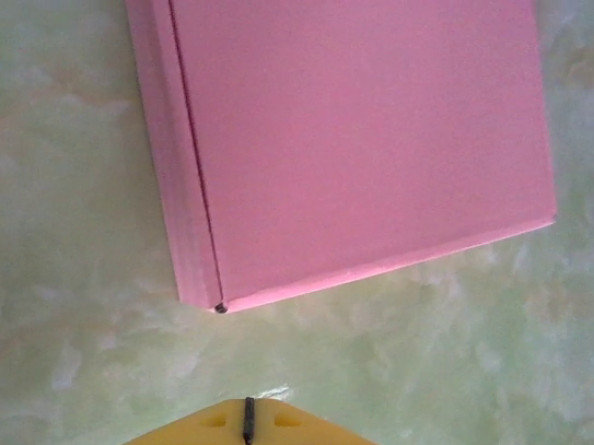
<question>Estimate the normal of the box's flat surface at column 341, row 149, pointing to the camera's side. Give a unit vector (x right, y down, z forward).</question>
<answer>[0.56, -0.08, -0.83]</answer>
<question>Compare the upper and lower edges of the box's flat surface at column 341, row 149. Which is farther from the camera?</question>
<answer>Upper</answer>
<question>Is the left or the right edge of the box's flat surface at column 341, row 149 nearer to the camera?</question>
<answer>Left</answer>
